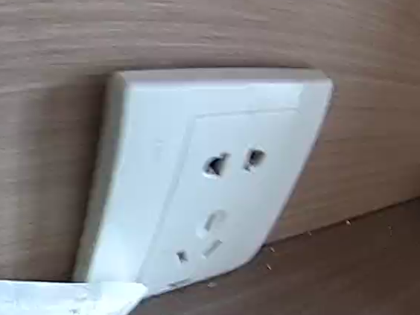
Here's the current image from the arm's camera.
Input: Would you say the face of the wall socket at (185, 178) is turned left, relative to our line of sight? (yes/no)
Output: No.
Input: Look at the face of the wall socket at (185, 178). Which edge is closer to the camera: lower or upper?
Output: The upper edge.
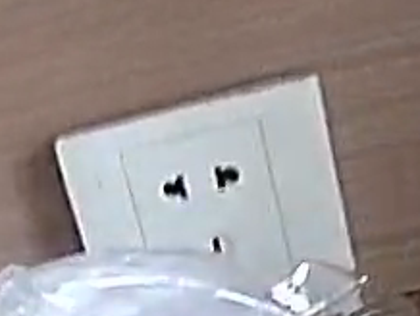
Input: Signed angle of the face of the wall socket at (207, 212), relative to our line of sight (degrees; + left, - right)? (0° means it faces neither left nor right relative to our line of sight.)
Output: 1
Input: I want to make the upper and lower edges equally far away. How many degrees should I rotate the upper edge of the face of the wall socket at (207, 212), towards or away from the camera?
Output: Turn it away from the camera by 21 deg.
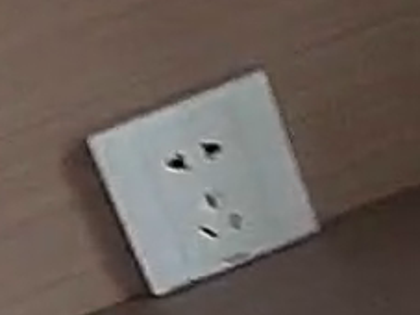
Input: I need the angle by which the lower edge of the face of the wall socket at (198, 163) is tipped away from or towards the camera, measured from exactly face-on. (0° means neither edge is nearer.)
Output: Away from the camera by 22 deg.
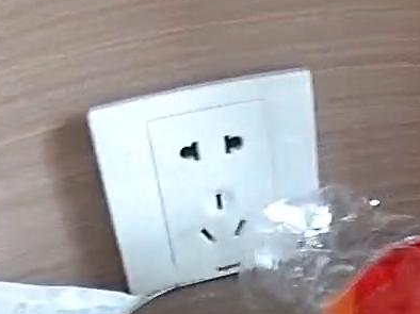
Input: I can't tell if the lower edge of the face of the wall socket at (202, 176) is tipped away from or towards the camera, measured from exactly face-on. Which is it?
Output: Away from the camera.
